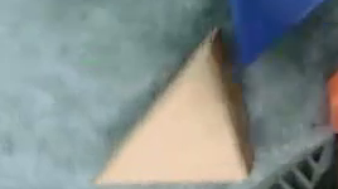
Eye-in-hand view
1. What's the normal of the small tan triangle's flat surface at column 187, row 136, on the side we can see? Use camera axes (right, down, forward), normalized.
x=-0.30, y=0.52, z=-0.80
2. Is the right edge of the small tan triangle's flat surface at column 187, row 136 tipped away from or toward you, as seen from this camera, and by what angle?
19° toward me
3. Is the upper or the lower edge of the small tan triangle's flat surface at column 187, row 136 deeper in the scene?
the lower edge
